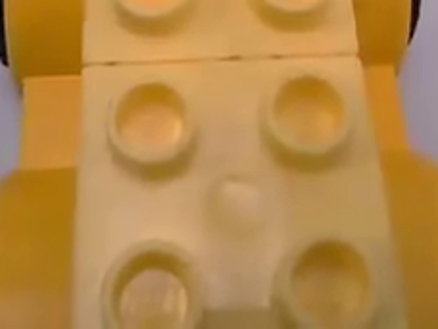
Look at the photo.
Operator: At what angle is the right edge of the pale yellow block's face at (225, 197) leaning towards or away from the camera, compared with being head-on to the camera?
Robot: Towards the camera by 3 degrees
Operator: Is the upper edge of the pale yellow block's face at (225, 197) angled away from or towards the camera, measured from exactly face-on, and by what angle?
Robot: Away from the camera by 14 degrees
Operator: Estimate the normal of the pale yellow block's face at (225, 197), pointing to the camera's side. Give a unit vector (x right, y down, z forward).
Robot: (-0.06, -0.28, -0.96)
